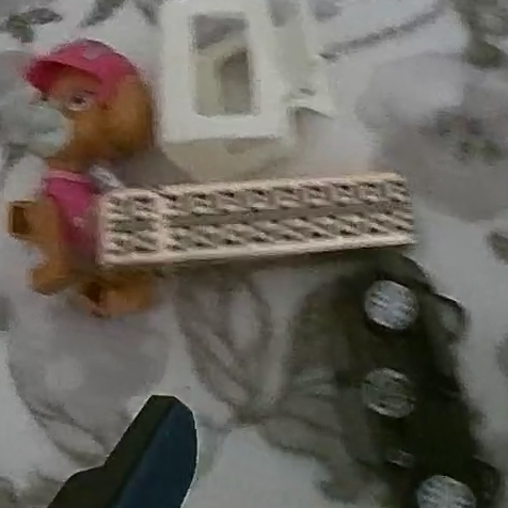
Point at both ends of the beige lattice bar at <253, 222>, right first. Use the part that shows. <412, 208> and <94, 236>
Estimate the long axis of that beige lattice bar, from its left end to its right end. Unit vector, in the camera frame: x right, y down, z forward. x=0.99, y=-0.09, z=0.09
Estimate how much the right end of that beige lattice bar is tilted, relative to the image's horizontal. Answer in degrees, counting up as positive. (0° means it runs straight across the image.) 5
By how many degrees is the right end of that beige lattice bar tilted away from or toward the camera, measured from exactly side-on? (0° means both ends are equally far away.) 6° away from the camera
